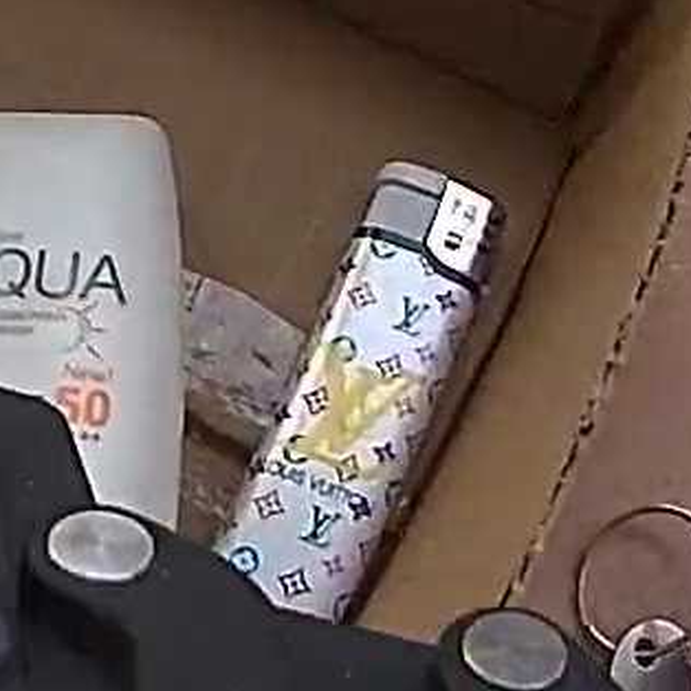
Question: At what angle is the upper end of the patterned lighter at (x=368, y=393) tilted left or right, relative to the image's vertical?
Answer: right by 22 degrees

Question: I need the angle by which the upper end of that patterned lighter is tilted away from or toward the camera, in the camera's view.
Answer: away by 20 degrees

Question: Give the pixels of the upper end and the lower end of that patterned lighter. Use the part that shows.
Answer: (x=450, y=176) and (x=273, y=604)

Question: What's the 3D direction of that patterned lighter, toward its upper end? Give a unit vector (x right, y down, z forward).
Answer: x=0.35, y=-0.87, z=0.36

